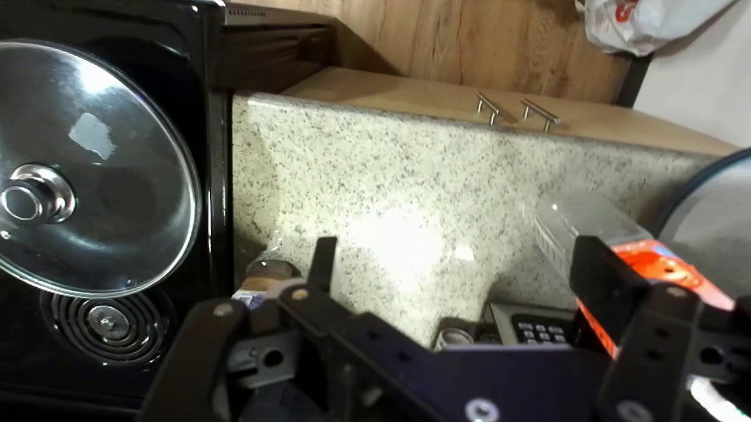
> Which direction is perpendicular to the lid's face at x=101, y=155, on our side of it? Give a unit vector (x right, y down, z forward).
x=0.07, y=0.43, z=-0.90
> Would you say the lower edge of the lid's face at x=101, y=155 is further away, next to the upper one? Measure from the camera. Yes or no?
yes
